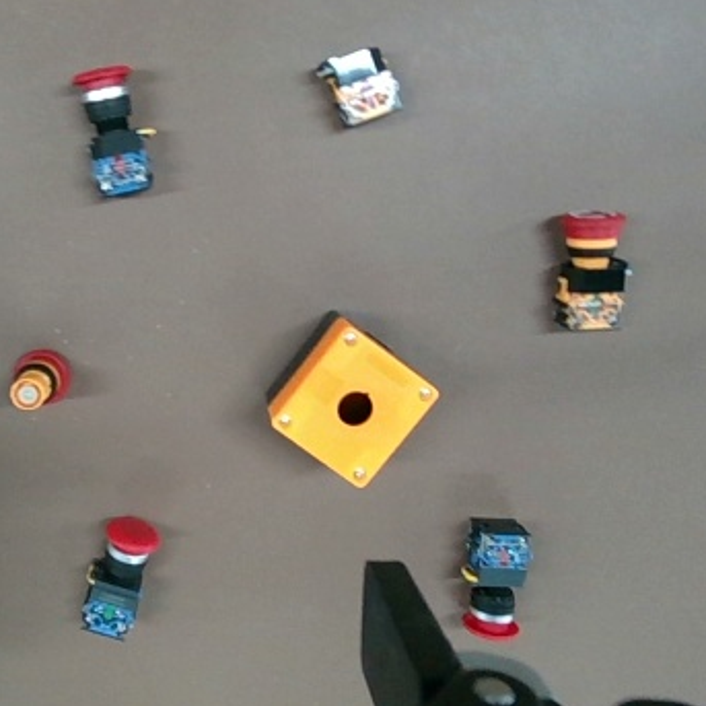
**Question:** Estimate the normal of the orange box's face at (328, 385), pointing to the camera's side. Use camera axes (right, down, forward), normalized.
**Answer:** [0.17, 0.21, -0.96]

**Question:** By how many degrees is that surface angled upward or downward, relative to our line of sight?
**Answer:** 15° downward

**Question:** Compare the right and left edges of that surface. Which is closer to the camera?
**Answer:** the left edge

